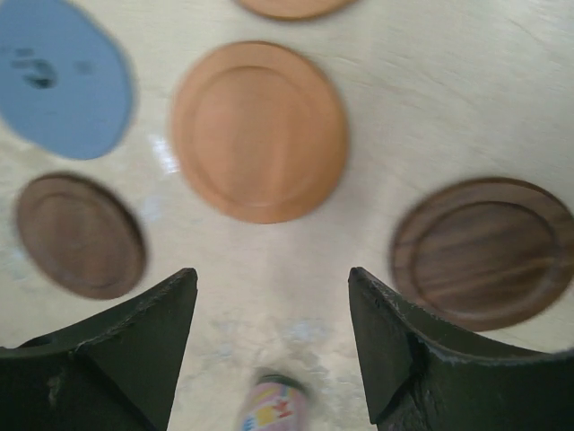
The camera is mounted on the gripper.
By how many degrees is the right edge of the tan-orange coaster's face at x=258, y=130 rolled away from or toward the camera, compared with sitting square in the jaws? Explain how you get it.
Normal (right, down, forward): (-0.20, 0.40, -0.90)
Line between the fingertips: (1.00, 0.00, 0.00)
Result: 11 deg toward
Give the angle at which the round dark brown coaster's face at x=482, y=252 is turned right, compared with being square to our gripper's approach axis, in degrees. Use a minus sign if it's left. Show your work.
Normal (right, down, forward): (-0.19, 0.38, -0.90)
Fingers: (0.00, -0.73, 0.68)
Result: -12
